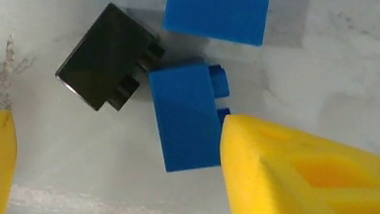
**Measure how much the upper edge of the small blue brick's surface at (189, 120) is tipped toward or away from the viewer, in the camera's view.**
14 degrees toward

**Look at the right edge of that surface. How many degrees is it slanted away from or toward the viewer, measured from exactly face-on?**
2 degrees away

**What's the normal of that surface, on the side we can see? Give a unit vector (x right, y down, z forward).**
[0.03, 0.22, -0.98]

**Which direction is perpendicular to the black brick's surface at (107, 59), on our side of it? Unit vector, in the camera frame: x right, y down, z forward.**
[0.02, 0.21, -0.98]

